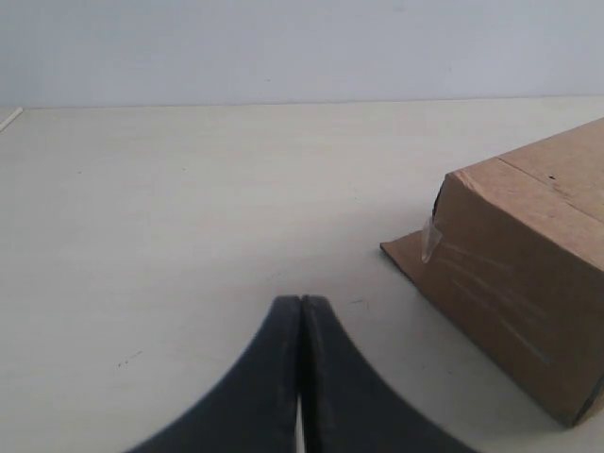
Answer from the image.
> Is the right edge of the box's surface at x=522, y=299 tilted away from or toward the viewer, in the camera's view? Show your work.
Normal (right, down, forward): [-0.86, 0.26, -0.43]
Result: Toward.
